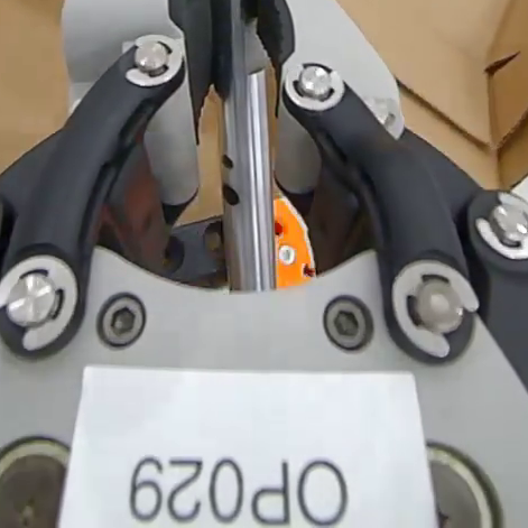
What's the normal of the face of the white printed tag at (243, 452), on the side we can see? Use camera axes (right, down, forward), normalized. (0.04, -0.36, -0.93)
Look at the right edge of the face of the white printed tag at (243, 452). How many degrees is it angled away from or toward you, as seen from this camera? 1 degree away
